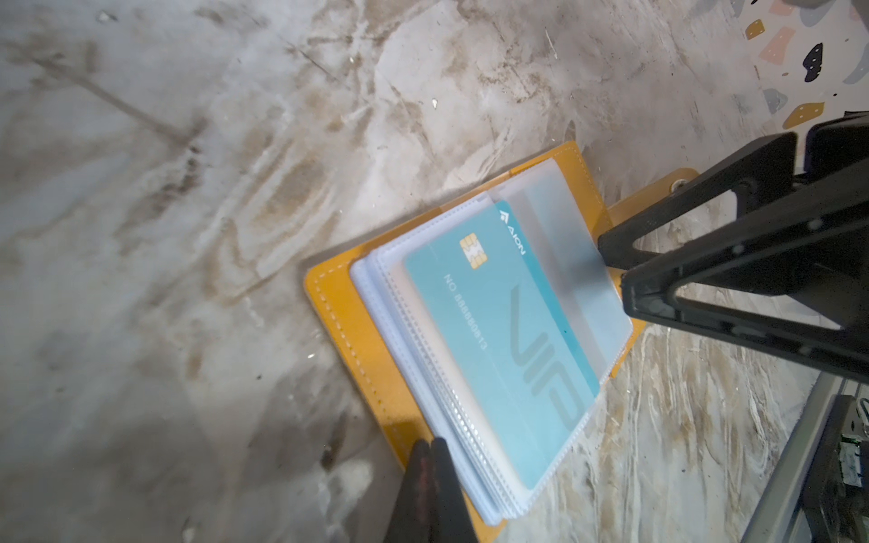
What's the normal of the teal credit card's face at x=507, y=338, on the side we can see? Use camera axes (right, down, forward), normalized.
[0.50, -0.24, -0.83]
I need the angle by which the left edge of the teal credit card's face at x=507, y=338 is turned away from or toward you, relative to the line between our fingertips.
29° toward me
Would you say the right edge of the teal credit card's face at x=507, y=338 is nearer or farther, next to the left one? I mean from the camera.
farther
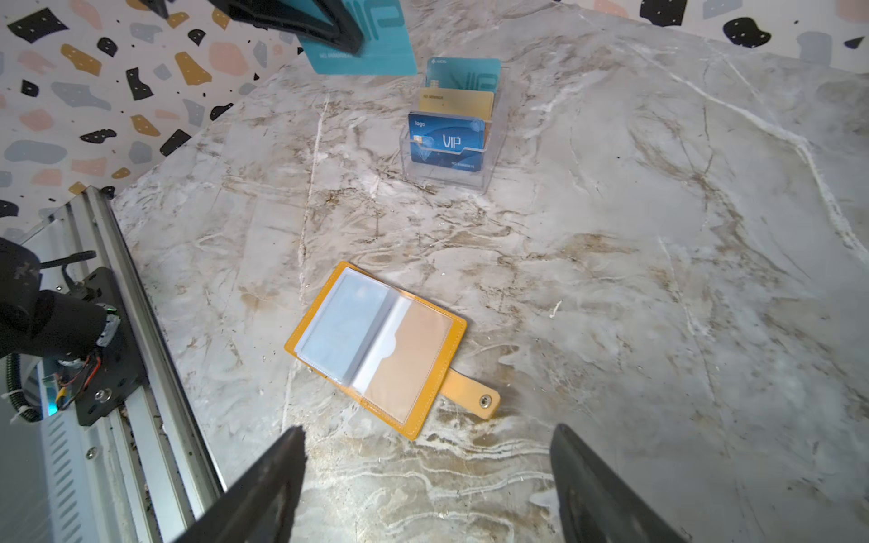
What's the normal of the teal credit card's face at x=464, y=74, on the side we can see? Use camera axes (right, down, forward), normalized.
[-0.37, 0.23, -0.90]
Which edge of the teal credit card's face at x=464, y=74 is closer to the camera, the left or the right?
the right edge
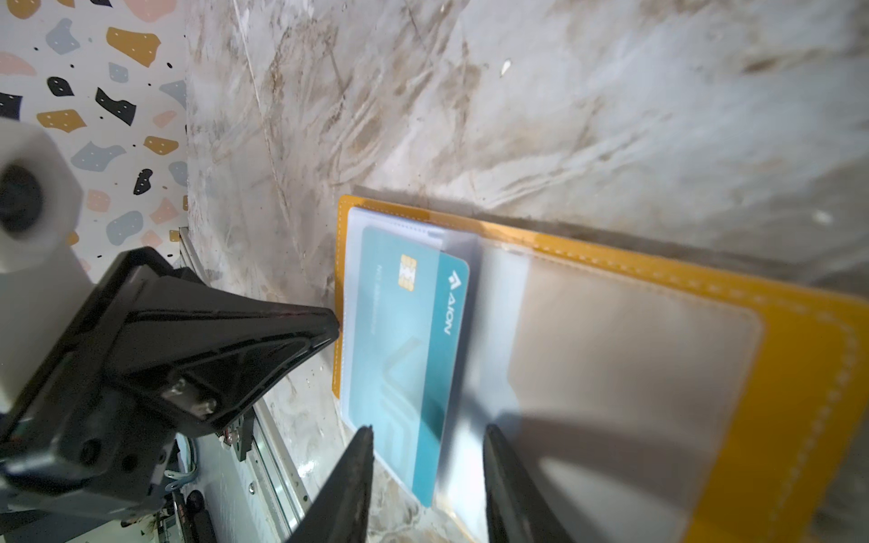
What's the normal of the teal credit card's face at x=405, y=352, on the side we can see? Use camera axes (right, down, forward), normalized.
[-0.67, 0.08, -0.73]
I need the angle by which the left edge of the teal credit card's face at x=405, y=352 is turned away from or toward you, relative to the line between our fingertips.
44° away from me
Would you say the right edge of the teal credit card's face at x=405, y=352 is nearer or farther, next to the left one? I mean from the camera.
nearer
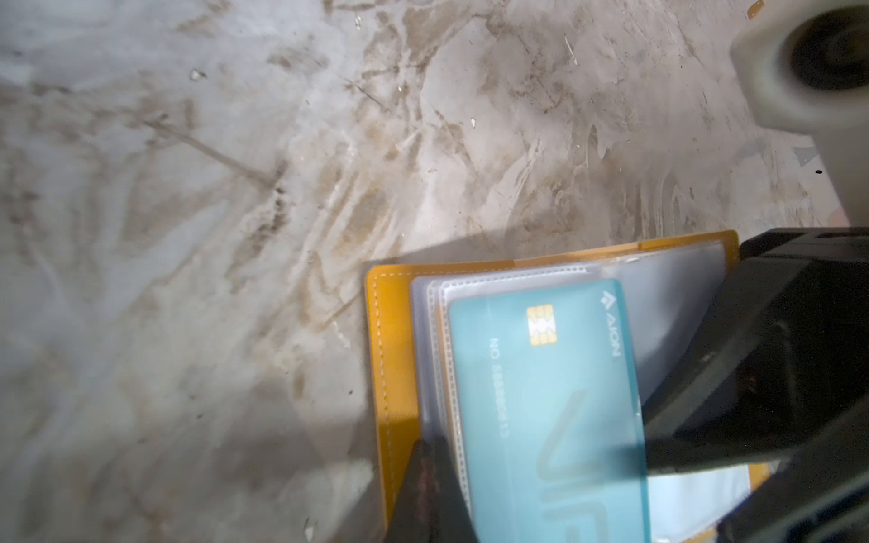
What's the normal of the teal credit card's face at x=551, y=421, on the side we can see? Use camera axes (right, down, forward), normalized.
[0.15, -0.08, -0.99]
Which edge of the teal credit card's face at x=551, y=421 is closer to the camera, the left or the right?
the left edge
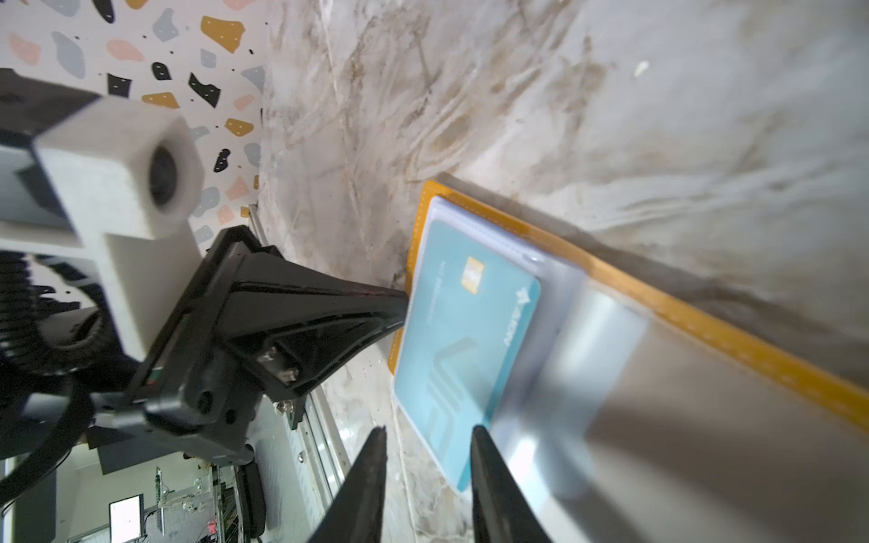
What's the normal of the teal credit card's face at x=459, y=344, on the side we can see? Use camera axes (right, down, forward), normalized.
[-0.79, 0.03, -0.61]
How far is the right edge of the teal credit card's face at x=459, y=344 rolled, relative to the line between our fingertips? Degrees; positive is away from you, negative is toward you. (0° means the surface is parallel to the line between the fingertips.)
-54
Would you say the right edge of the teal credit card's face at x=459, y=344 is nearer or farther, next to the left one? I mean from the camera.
nearer
